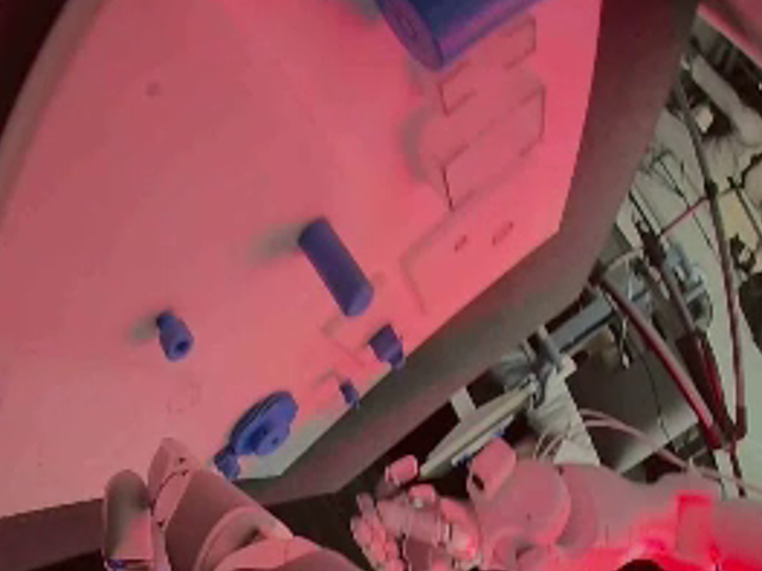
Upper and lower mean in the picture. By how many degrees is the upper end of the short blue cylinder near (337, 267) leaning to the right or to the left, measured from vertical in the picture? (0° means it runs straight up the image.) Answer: 34 degrees left.
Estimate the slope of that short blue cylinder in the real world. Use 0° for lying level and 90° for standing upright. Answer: 89 degrees.
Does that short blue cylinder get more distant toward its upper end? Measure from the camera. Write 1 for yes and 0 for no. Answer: 1
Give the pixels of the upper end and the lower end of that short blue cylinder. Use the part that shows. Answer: (308, 225) and (364, 310)
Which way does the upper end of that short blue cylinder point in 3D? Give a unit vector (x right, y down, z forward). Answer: x=-0.56, y=-0.72, z=0.42
